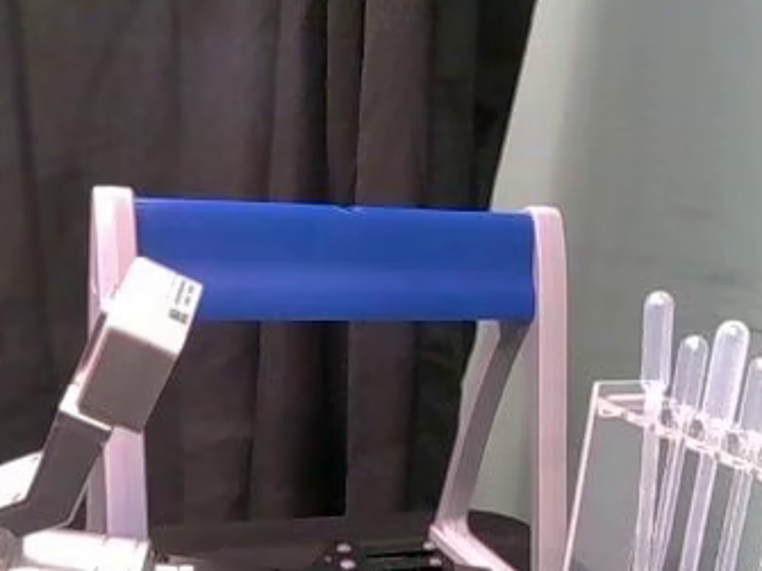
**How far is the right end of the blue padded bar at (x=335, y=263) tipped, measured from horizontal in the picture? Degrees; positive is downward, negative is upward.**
4

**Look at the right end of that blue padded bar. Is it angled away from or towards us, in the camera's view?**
away

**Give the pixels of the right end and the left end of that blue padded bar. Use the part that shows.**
(x=538, y=277) and (x=133, y=249)

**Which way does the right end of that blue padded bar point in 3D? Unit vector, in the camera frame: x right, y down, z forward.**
(0.91, 0.06, 0.42)

